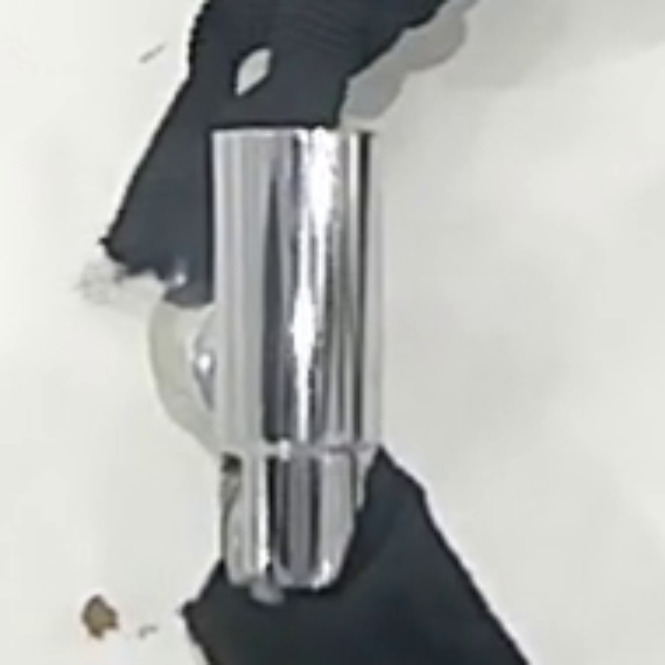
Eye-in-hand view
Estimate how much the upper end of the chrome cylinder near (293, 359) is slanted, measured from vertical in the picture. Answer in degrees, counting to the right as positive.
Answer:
2
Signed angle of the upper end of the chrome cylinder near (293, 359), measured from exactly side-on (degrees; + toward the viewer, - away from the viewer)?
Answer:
3
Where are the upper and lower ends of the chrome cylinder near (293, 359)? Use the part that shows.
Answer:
(300, 126) and (286, 597)
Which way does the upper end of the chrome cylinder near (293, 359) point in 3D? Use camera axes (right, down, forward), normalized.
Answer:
[0.03, -1.00, -0.03]
